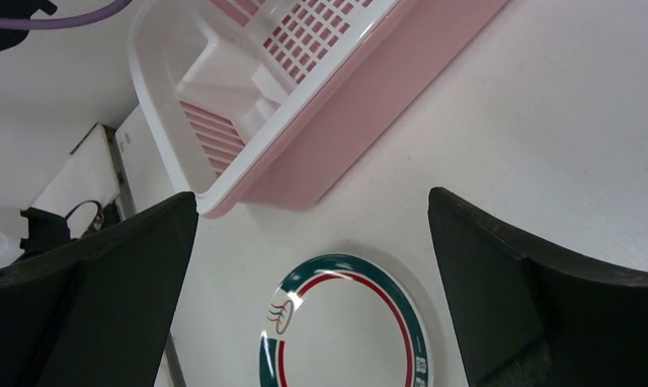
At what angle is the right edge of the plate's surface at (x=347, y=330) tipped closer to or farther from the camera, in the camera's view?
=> Closer by 31 deg.
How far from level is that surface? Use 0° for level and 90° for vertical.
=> 2 deg.
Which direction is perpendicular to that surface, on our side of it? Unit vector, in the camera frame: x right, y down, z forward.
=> [-0.56, -0.20, -0.81]
